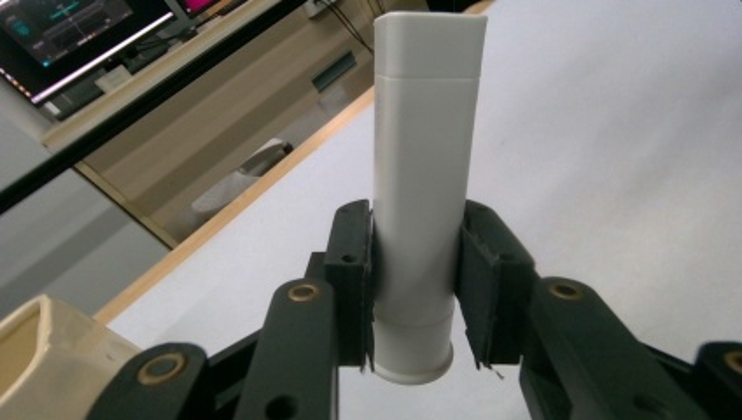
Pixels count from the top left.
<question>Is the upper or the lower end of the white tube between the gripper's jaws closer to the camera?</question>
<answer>the upper end</answer>
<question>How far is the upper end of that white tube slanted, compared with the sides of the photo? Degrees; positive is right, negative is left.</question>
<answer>3</answer>
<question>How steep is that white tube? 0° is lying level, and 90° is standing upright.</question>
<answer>55 degrees</answer>
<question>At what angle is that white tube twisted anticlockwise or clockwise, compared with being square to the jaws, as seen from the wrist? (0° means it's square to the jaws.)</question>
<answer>clockwise by 1 degree</answer>
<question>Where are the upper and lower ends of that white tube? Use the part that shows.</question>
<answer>column 429, row 12 and column 408, row 383</answer>
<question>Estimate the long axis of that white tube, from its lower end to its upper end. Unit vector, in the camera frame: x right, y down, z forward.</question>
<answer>[0.02, -0.95, -0.30]</answer>
